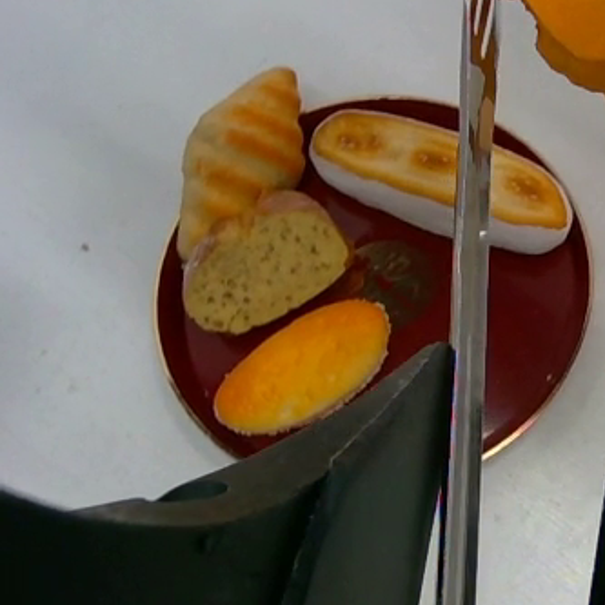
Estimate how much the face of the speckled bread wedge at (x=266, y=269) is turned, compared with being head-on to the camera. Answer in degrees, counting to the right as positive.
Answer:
-3
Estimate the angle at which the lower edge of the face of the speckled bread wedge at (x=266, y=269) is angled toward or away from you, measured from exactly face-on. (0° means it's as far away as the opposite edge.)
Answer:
5 degrees away
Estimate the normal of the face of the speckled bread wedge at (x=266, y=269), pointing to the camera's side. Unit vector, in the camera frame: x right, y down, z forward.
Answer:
[0.00, 0.14, -0.99]
